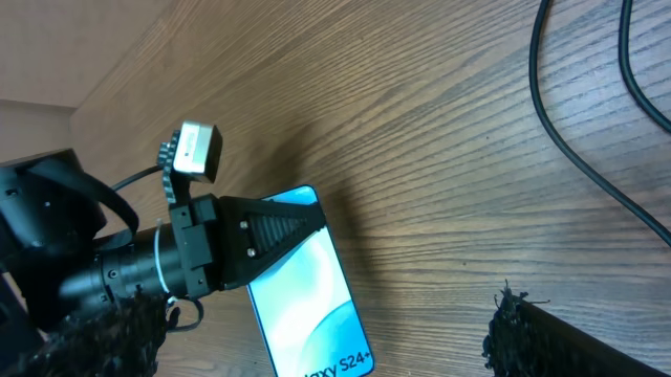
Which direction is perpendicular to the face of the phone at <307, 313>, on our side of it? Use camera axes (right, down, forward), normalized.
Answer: x=0.09, y=-0.17, z=-0.98
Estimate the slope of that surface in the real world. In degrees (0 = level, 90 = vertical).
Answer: 44 degrees
